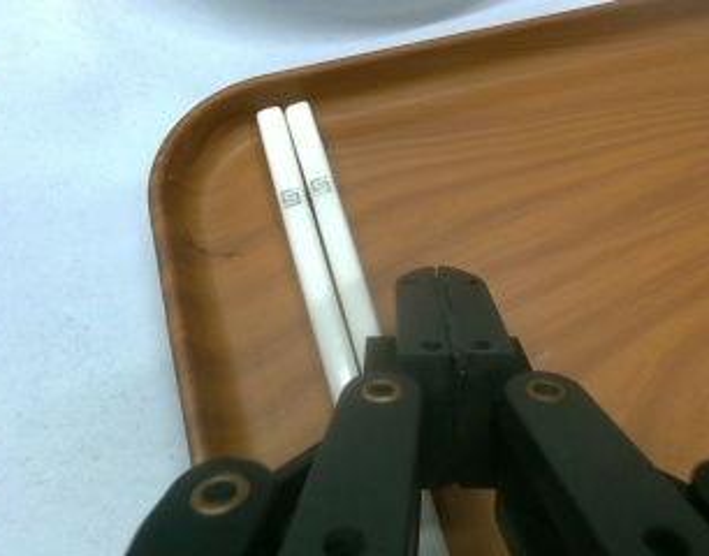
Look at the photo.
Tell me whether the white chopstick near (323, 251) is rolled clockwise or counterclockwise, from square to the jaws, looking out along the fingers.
CCW
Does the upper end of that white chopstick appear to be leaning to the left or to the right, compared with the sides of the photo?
left
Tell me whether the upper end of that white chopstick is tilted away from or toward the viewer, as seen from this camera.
away
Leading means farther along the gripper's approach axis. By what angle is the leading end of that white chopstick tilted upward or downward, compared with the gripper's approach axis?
up by 48 degrees
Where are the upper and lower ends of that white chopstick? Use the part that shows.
(284, 105) and (361, 391)
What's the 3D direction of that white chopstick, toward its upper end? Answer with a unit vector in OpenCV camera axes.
[-0.25, -0.88, 0.41]
